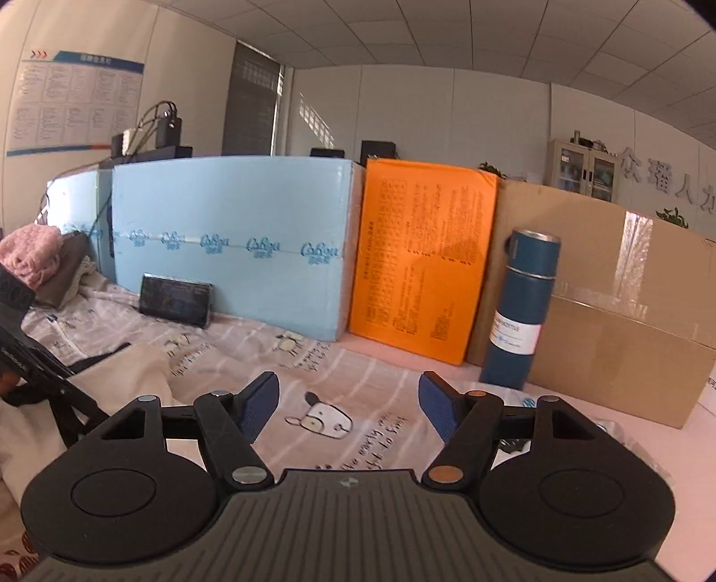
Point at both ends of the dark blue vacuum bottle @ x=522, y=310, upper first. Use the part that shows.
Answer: x=539, y=231 and x=498, y=387
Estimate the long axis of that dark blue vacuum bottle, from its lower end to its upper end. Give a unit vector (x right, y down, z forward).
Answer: [0.09, -0.94, -0.32]
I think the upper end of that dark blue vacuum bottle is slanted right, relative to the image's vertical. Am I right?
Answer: yes
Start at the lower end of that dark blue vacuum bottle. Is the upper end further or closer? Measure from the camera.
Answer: closer
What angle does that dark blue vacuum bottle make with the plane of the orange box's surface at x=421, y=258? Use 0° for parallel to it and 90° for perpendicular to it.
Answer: 2°
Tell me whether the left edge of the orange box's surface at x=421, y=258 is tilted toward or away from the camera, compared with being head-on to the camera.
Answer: away from the camera
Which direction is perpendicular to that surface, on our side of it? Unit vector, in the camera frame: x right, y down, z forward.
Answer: [-0.47, 0.20, -0.86]
